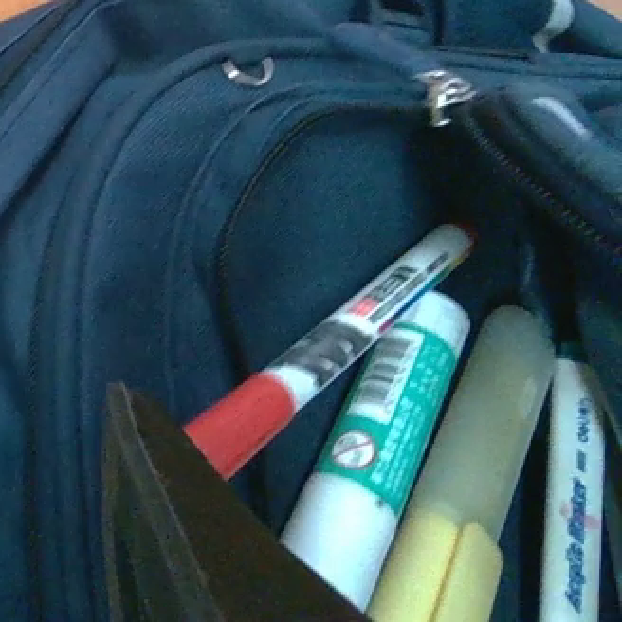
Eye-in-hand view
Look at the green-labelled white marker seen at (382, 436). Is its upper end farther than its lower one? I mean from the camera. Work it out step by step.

Ends: upper (440, 293); lower (321, 585)
Axis, lower to upper (right, down, forward): (0.38, -0.76, 0.52)
Result: yes

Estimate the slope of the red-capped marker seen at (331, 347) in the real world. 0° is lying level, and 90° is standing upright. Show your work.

Ends: left (206, 458); right (461, 228)
Axis, right to left (right, down, forward): (-0.50, 0.43, -0.75)
Up: (0.72, 0.14, -0.68)
Result: 12°

